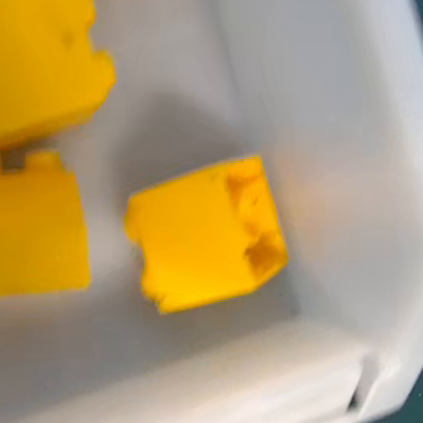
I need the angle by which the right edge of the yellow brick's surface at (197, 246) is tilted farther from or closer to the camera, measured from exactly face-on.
0 deg
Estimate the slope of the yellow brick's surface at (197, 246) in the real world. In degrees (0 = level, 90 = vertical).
16 deg
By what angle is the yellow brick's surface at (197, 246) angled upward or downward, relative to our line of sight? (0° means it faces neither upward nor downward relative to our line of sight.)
up by 4 deg
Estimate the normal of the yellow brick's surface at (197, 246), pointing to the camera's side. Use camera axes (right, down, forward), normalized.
(0.02, -0.12, -0.99)
